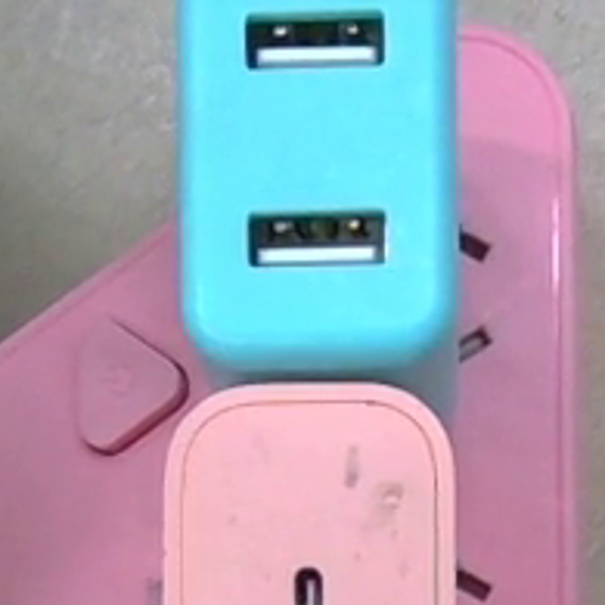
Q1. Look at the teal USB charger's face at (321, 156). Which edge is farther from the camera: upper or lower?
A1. The upper edge

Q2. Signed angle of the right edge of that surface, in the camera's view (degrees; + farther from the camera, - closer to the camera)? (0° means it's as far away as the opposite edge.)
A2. -6

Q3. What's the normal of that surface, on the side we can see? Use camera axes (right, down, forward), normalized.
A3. [-0.11, -0.29, -0.95]

